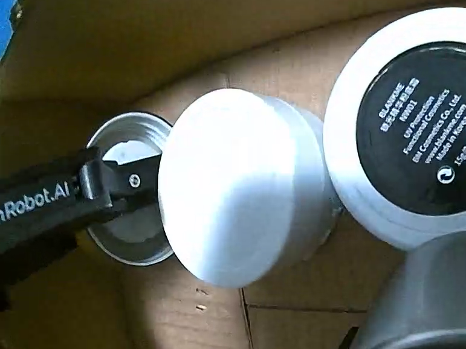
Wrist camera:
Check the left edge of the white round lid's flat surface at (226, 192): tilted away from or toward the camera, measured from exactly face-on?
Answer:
away from the camera
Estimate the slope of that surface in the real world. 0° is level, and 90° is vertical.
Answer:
4 deg
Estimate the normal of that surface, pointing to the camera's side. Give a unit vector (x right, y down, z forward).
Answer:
[-0.65, 0.05, -0.76]
